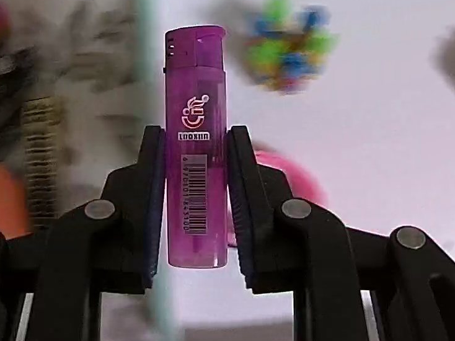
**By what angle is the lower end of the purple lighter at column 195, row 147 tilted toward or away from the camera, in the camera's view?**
1° away

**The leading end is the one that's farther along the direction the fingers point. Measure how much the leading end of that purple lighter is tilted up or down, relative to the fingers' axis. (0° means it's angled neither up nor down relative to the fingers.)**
60° up

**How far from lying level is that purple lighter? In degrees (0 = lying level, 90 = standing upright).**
7°

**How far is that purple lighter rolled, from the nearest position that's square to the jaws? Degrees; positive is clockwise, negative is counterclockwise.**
-2

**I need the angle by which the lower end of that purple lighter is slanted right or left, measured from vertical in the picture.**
2° right

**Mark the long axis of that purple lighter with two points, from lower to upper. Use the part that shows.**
column 199, row 268 and column 190, row 26

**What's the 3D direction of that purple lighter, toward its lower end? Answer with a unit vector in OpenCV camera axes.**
x=0.04, y=1.00, z=0.08

